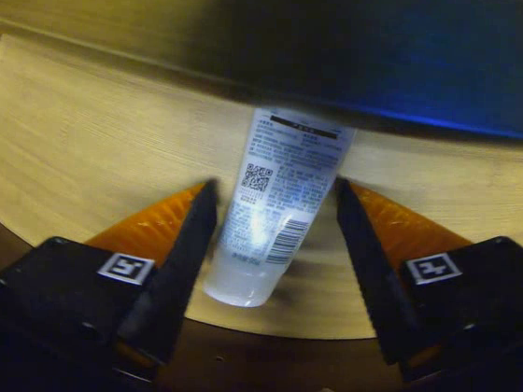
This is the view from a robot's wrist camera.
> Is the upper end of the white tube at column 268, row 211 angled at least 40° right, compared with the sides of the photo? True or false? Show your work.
Ends: upper column 298, row 112; lower column 237, row 307
Result: false
